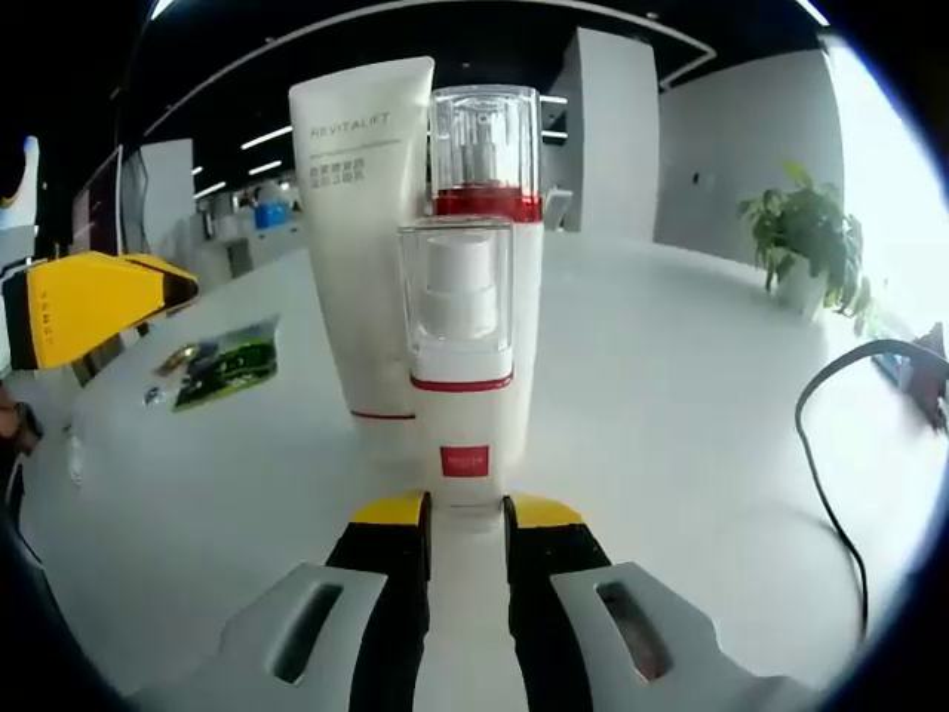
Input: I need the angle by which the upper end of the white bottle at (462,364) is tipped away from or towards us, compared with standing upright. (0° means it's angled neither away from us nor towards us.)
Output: 11 deg away
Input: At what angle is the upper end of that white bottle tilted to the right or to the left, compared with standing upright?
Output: 1 deg right
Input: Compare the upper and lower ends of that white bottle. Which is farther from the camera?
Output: Lower
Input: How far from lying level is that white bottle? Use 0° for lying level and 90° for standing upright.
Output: 79 deg
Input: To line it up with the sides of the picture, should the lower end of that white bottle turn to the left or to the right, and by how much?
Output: 0 deg
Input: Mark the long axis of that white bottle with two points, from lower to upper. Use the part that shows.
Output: (463,511) and (461,217)
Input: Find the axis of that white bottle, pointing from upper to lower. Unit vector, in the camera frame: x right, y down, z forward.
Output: x=-0.01, y=0.94, z=0.33
